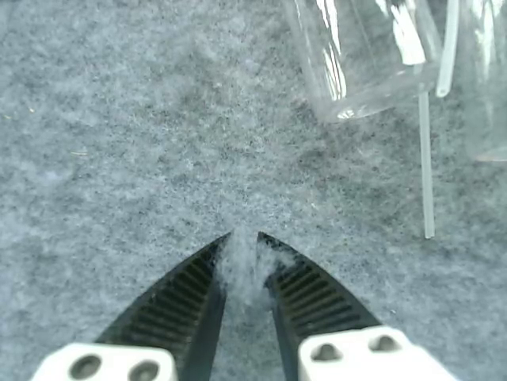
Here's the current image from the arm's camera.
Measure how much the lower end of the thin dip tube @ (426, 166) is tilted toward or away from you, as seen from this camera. 7° toward
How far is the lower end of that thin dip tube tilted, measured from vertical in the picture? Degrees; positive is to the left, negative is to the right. -3
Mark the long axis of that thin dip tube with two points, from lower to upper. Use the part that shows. (429, 238) and (423, 92)
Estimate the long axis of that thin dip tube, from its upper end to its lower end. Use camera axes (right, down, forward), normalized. (0.01, 1.00, -0.07)
